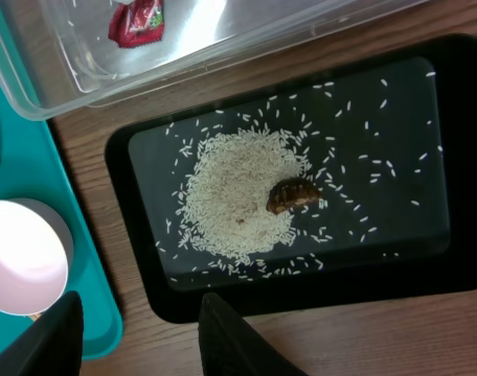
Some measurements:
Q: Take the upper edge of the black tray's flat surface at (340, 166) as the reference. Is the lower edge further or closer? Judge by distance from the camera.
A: further
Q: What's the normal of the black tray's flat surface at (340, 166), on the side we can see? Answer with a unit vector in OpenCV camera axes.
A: x=0.07, y=0.27, z=-0.96
